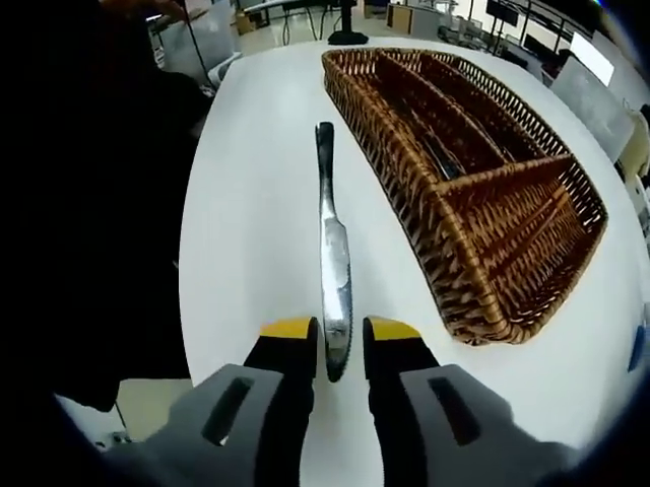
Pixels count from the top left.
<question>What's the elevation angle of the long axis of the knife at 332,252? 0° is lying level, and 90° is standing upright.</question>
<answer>2°.</answer>
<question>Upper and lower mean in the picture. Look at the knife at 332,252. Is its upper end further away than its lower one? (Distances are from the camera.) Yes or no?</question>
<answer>Yes.</answer>
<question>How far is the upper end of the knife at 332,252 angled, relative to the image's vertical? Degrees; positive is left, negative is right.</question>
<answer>4</answer>
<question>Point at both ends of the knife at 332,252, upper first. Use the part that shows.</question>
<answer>323,122 and 342,381</answer>
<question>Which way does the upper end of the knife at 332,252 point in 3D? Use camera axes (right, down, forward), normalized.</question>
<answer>x=-0.05, y=-0.90, z=0.44</answer>
